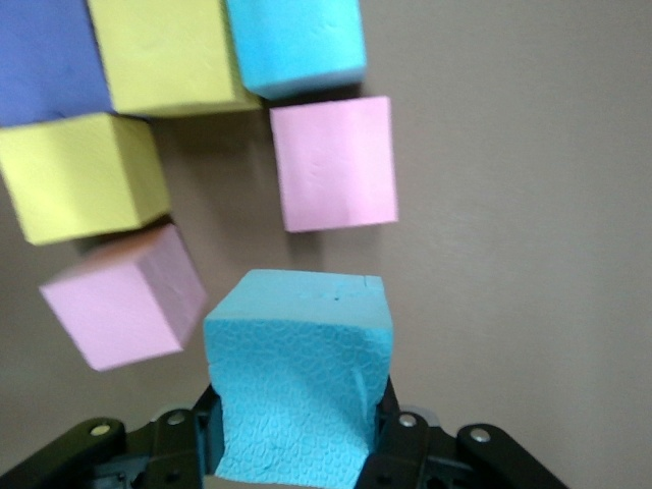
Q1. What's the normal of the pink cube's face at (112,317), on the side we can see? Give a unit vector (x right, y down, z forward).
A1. x=0.02, y=0.29, z=-0.96

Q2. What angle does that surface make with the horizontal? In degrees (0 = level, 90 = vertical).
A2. 5 degrees.

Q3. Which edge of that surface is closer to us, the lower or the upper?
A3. Upper.

